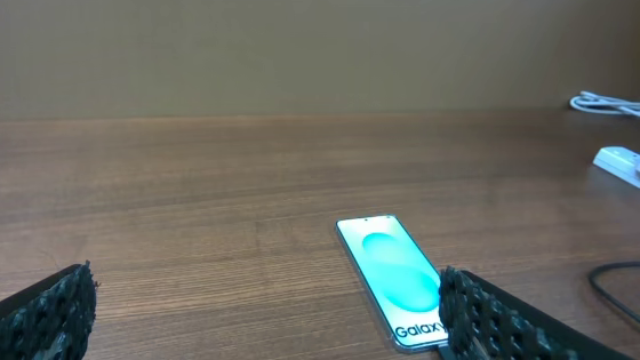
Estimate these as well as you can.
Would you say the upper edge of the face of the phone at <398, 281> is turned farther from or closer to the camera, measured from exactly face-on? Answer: Farther
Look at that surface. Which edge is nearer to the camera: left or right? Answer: Left
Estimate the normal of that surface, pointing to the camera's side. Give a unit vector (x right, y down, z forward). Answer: x=0.09, y=-0.84, z=-0.54
